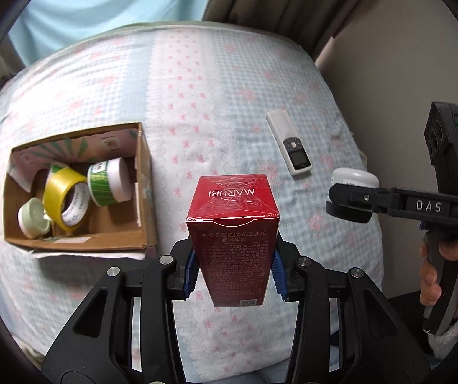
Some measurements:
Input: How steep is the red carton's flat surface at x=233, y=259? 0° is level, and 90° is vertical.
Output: 48 degrees
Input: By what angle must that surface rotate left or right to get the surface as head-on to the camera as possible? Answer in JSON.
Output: {"turn": "left", "degrees": 2}
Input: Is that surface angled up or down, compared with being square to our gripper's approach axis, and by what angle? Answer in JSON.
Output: {"direction": "down", "degrees": 14}
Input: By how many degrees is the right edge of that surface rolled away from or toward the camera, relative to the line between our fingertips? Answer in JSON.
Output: {"direction": "away", "degrees": 1}
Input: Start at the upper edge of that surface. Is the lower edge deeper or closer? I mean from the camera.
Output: deeper
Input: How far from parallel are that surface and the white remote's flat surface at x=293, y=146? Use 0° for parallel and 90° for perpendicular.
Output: 46 degrees
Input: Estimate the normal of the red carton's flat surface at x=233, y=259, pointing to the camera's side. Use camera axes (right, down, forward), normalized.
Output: x=-0.01, y=0.54, z=-0.84
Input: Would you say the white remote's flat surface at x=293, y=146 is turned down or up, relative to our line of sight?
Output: up
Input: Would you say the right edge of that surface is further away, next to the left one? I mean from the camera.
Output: yep
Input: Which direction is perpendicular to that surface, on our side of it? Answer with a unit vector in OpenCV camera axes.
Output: x=0.19, y=-0.21, z=-0.96
